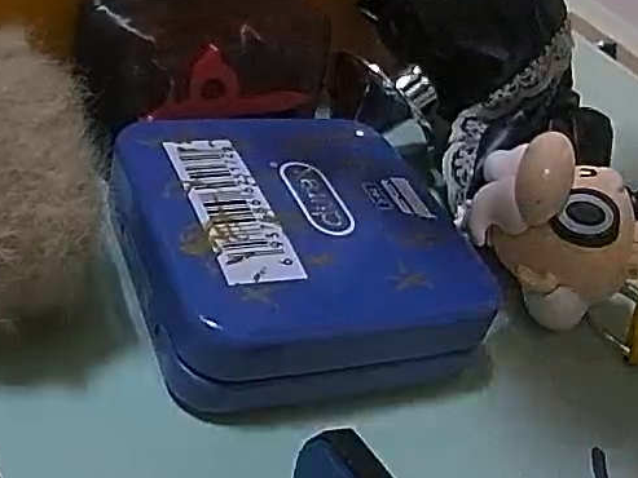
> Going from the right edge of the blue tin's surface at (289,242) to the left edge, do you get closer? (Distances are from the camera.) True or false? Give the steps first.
Normal (right, down, forward): (0.30, -0.73, -0.61)
Result: true
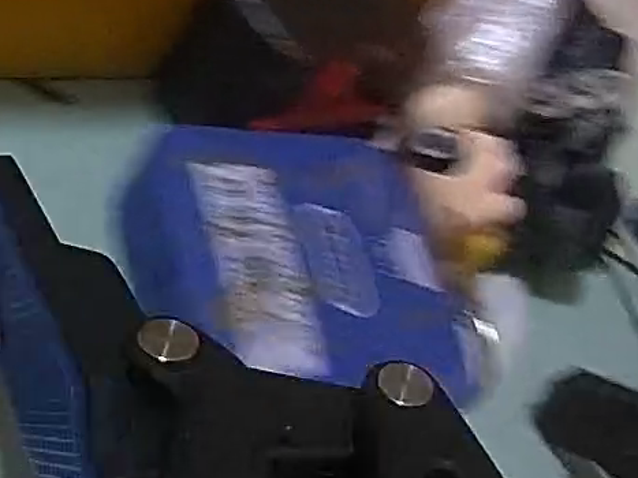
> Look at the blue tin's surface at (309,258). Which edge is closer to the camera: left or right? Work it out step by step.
Normal (right, down, forward): (0.56, -0.52, -0.64)
Result: left
